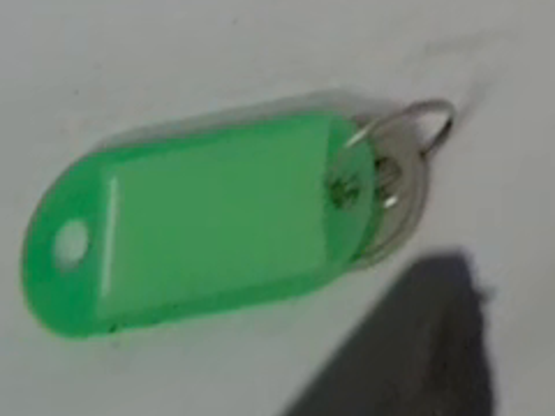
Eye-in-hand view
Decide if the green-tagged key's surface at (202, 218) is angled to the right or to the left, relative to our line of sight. Left.
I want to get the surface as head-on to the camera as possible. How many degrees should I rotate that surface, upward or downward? Turn it down by 8°.
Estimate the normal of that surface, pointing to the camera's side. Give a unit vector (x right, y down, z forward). x=-0.42, y=-0.13, z=-0.90
